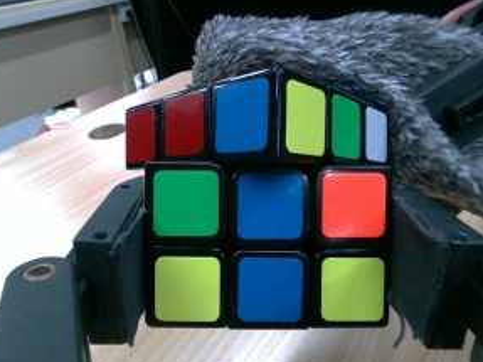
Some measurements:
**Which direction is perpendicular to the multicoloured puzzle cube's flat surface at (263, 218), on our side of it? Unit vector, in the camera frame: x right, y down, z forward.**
[0.02, -0.04, -1.00]

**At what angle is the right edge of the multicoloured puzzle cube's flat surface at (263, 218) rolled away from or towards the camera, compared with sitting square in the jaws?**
towards the camera by 2°

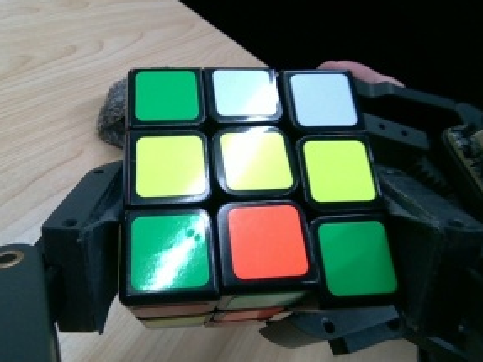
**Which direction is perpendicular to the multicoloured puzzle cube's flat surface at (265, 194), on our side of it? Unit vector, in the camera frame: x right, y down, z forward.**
[0.15, -0.39, -0.91]

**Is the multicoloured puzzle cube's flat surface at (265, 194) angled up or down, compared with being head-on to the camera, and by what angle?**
up by 21°

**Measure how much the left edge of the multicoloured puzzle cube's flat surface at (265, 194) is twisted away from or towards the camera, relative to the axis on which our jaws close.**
towards the camera by 3°

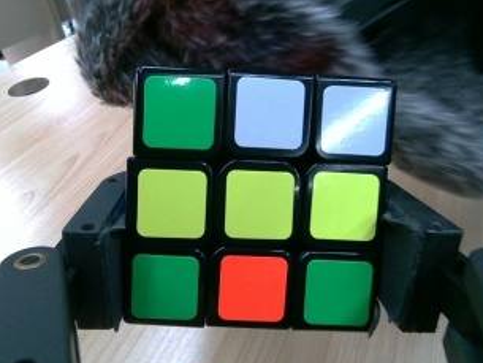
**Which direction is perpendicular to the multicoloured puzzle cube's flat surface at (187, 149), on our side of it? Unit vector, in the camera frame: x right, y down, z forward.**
[0.08, 0.18, -0.98]

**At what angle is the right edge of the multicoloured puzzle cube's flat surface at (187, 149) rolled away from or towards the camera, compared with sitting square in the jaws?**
towards the camera by 1°

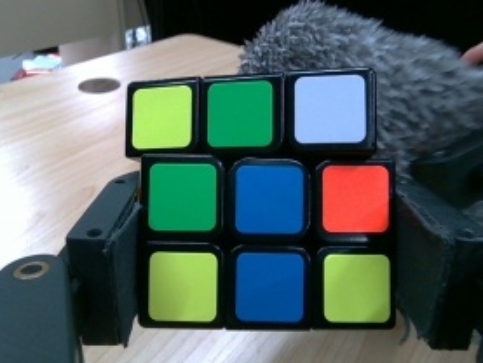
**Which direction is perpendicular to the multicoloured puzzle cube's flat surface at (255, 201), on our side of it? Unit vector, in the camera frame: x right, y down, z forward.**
[-0.06, -0.11, -0.99]

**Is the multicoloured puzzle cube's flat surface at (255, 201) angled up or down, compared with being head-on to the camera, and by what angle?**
up by 3°

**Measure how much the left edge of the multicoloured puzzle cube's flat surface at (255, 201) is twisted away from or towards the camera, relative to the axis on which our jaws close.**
away from the camera by 7°

